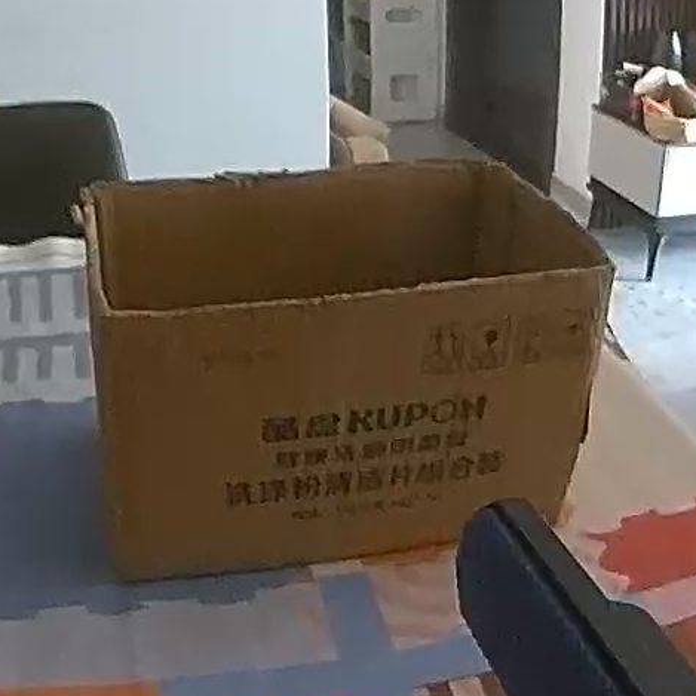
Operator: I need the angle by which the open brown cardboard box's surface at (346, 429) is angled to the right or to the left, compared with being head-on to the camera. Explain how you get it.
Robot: Normal (right, down, forward): x=0.25, y=0.52, z=-0.82
Result: Right by 18°.
